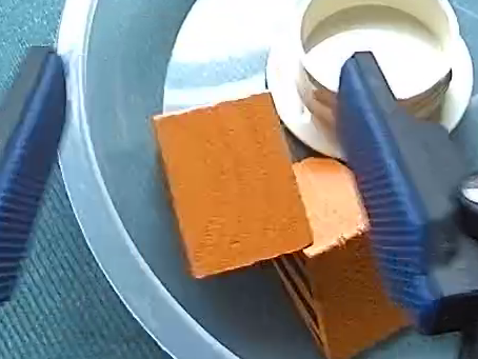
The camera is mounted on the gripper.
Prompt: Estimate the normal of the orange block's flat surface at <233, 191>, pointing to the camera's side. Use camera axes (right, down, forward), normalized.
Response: x=0.07, y=-0.06, z=-1.00

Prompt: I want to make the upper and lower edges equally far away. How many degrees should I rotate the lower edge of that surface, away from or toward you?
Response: Turn it away from me by 2°

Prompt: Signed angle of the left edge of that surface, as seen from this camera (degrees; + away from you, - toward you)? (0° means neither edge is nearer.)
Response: -3

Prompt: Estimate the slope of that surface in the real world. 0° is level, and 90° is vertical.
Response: 16°

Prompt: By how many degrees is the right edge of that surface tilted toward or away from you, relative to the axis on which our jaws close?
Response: Toward by 1°

